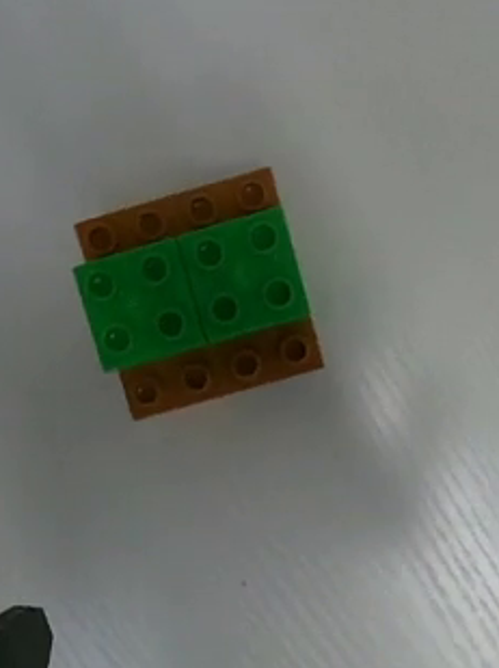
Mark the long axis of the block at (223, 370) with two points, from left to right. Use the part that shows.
(127, 400) and (318, 341)
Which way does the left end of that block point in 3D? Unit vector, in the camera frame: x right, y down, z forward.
x=-0.96, y=0.29, z=0.04
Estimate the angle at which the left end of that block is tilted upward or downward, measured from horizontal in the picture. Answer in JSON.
{"direction": "down", "degrees": 17}
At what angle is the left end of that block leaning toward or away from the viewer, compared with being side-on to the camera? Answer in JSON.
{"direction": "away", "degrees": 5}
